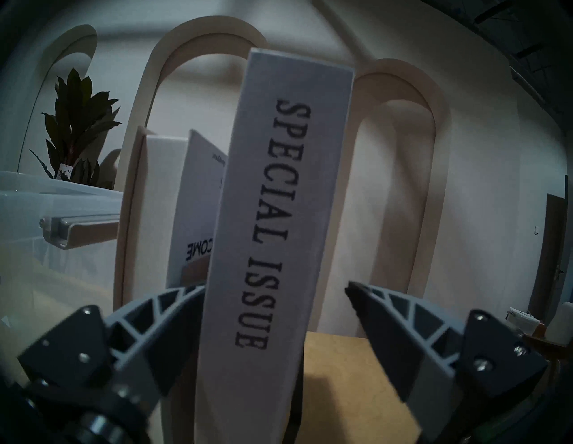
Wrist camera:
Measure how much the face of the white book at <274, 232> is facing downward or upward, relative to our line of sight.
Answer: Downward by 7°
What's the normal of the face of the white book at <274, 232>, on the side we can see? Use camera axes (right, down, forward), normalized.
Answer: x=0.04, y=0.07, z=-1.00
